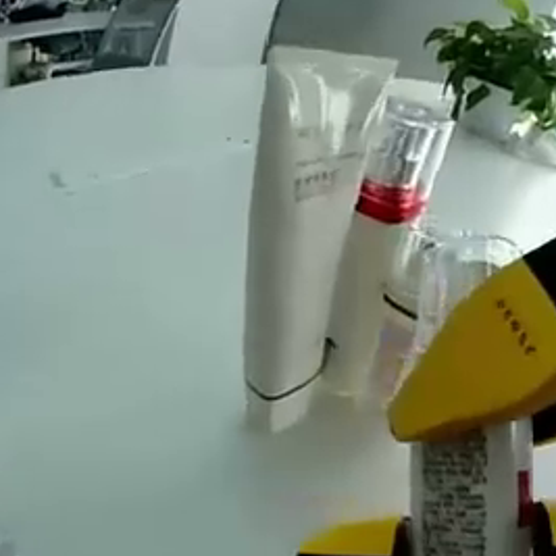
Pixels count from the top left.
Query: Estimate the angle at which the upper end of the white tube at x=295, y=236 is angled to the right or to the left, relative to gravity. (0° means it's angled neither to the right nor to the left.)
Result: 0 deg
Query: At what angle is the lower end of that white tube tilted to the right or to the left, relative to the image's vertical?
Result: 9 deg left
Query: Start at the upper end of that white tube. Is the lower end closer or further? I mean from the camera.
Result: further
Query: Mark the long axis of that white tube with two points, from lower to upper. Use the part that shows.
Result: x=277, y=429 and x=338, y=47
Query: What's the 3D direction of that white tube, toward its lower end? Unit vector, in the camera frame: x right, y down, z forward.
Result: x=-0.09, y=0.83, z=0.55
